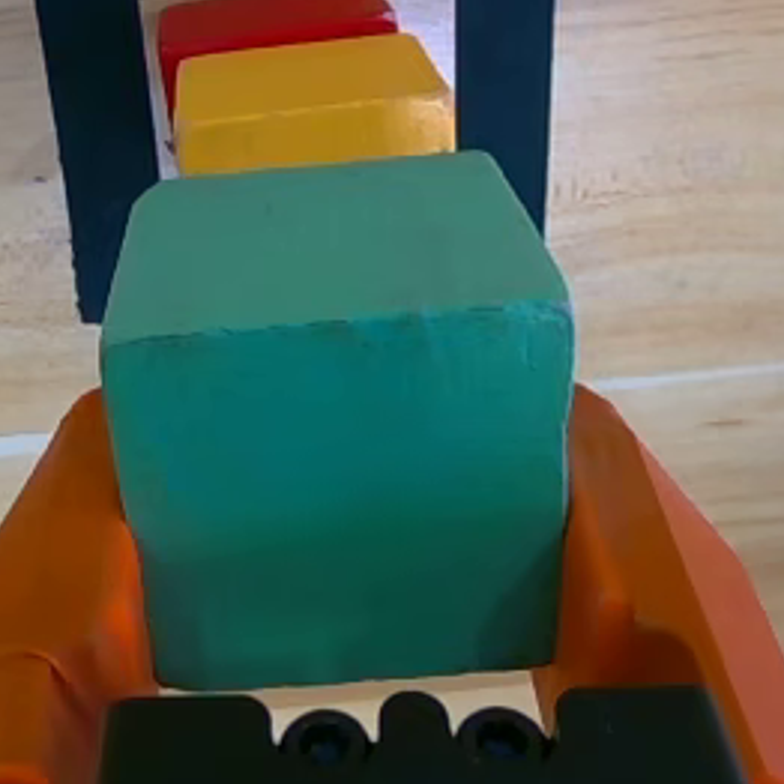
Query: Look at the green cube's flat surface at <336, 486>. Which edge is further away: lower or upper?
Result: the lower edge
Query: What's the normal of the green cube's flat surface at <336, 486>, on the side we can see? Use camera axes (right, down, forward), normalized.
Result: (0.11, 0.52, -0.85)
